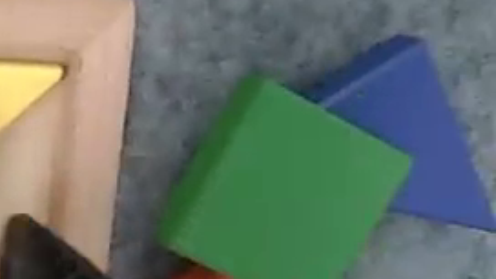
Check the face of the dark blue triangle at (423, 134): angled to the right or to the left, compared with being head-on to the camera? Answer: right
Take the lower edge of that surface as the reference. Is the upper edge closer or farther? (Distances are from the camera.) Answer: closer
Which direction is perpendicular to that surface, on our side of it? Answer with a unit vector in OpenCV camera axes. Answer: (0.52, 0.26, -0.81)
